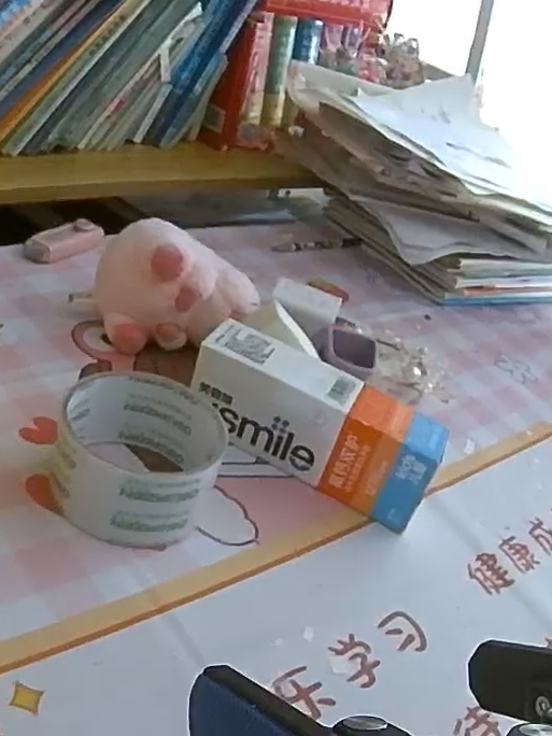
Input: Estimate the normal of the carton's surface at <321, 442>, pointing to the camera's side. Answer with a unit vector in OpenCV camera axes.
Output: x=-0.33, y=0.38, z=-0.86
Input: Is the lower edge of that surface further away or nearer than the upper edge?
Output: Further away
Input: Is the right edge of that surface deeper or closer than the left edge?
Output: Closer
